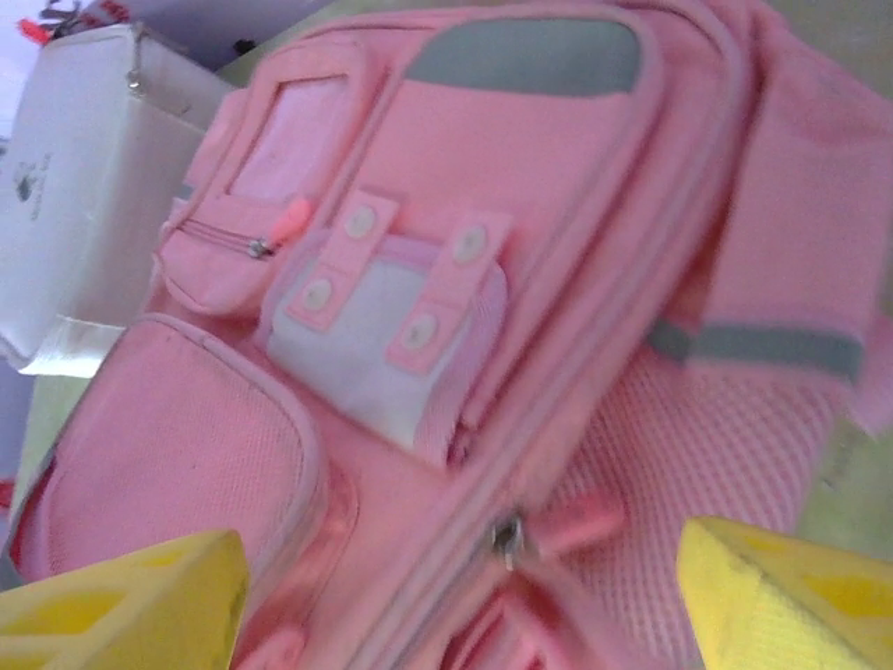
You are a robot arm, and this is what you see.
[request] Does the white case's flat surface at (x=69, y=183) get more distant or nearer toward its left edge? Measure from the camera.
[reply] more distant
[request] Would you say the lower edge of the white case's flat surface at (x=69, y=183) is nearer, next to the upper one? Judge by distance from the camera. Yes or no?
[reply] yes
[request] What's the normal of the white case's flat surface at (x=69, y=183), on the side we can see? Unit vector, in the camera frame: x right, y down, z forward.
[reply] (-0.53, -0.16, -0.83)
